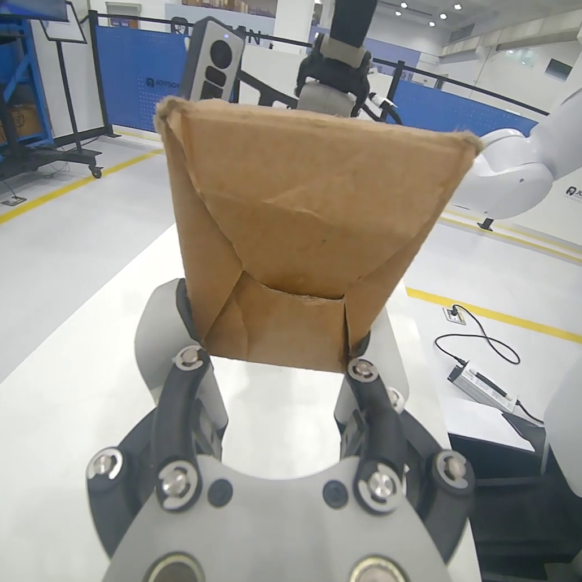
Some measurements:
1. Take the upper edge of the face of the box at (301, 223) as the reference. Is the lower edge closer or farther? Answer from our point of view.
Farther.
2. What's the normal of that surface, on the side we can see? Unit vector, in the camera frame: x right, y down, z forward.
(-0.04, 0.58, -0.81)
